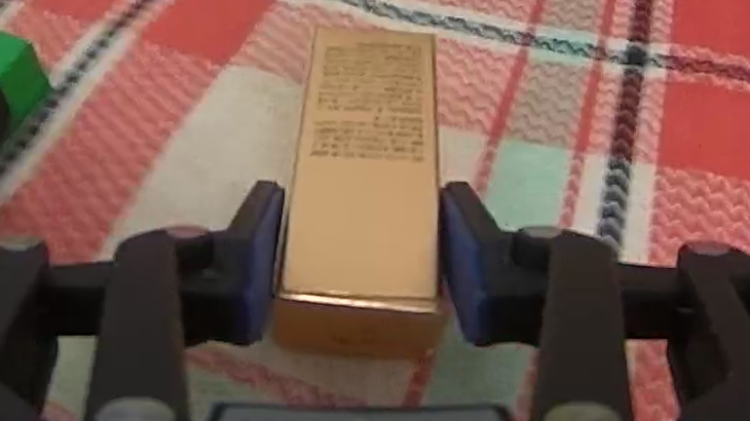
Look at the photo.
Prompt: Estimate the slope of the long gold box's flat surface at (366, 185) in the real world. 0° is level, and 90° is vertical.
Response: 3°

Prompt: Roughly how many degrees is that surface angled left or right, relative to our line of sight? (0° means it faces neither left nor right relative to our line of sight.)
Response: 0°

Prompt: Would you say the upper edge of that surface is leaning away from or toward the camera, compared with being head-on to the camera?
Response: away

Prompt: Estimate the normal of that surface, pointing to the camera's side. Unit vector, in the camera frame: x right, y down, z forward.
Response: x=0.00, y=-0.60, z=-0.80

